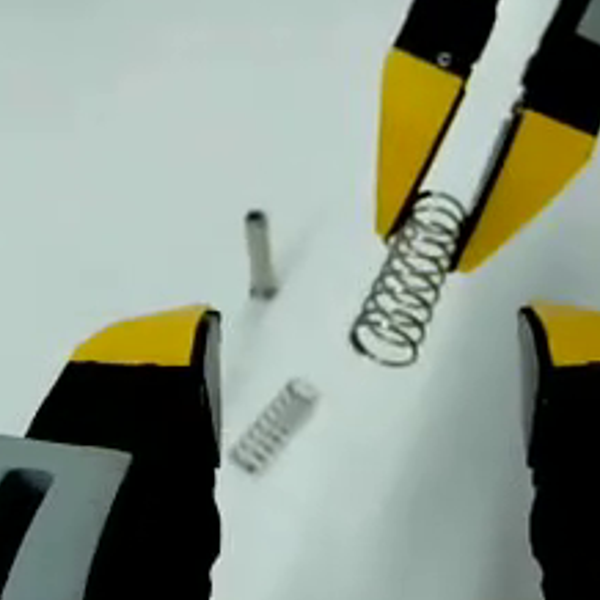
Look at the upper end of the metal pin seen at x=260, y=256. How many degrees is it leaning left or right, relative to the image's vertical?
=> 5° left
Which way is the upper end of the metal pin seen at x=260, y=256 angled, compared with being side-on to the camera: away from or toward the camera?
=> toward the camera
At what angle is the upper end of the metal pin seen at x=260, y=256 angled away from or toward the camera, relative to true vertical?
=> 1° away from the camera
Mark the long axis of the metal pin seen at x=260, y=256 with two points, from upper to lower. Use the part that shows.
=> x=256, y=210 and x=264, y=301
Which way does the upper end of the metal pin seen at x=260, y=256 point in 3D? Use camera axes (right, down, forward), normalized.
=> (-0.01, -0.63, -0.78)
